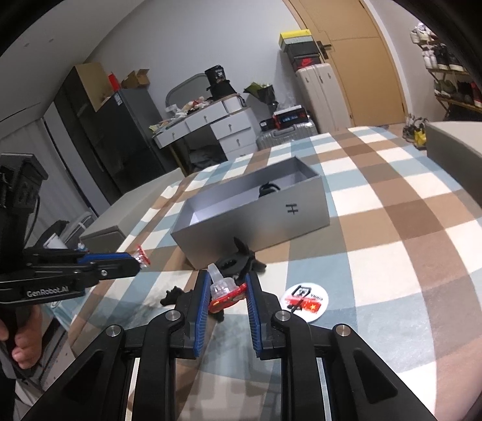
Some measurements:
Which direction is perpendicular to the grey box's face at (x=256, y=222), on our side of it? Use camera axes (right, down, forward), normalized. [0.03, 0.45, -0.89]
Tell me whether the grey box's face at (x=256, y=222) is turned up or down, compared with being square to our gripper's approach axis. down
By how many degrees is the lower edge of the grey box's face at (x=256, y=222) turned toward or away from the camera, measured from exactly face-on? 30 degrees away
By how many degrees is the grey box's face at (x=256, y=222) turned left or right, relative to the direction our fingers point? 2 degrees left
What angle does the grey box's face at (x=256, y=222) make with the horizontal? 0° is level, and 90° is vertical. 88 degrees
